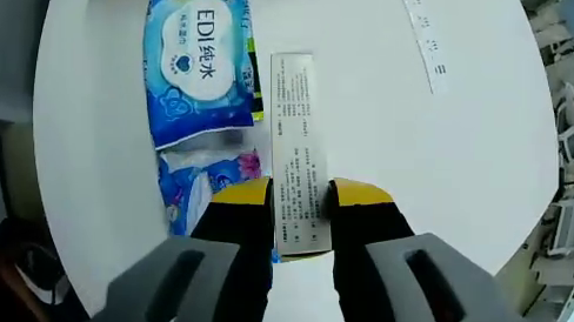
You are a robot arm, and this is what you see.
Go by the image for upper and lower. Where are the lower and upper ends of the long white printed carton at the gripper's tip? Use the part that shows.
column 304, row 256 and column 290, row 52

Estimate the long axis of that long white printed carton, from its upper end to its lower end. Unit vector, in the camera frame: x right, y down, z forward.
x=0.05, y=0.97, z=-0.24

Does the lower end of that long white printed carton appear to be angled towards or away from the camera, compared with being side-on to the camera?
Towards

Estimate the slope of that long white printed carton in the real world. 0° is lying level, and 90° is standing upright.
17°

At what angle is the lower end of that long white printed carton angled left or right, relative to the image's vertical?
Right by 4°

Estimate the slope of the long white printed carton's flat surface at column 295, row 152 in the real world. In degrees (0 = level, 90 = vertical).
20°

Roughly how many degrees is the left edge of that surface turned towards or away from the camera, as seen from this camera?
Towards by 2°

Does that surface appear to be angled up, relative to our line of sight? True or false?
True

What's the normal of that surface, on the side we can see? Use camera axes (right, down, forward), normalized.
x=0.01, y=-0.23, z=-0.97

